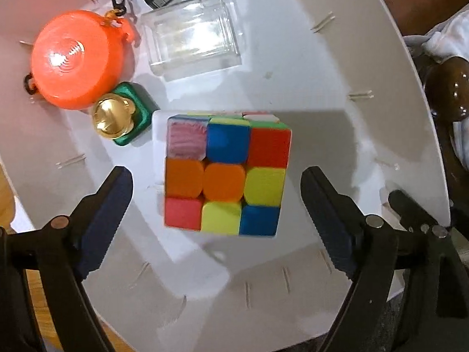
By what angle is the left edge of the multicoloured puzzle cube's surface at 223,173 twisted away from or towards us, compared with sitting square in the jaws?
away by 5 degrees
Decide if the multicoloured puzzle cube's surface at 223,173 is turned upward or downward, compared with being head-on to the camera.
down
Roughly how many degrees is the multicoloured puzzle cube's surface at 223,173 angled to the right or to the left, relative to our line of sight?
left by 2 degrees
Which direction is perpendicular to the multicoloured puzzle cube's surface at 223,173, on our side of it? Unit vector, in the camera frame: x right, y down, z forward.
[0.01, 0.33, -0.94]
